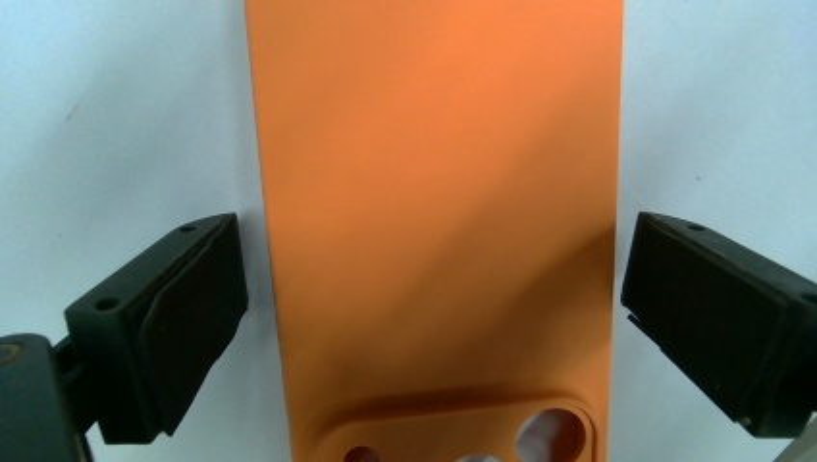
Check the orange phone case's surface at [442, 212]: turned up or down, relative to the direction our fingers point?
Up

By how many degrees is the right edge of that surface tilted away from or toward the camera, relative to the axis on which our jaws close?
Away by 6 degrees

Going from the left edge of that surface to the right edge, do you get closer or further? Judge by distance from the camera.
Further

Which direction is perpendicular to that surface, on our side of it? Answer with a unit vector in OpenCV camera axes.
(0.10, 0.15, -0.98)

